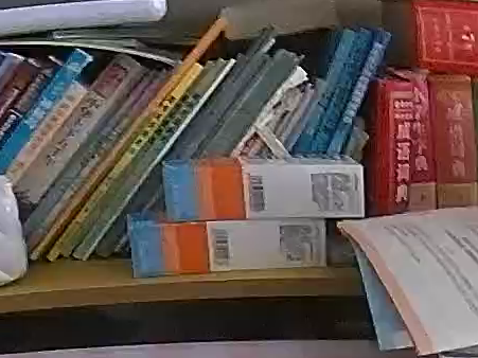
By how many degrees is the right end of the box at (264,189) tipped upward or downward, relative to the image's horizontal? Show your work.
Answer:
Ends: right (364,190); left (163,192)
Result: 0 degrees
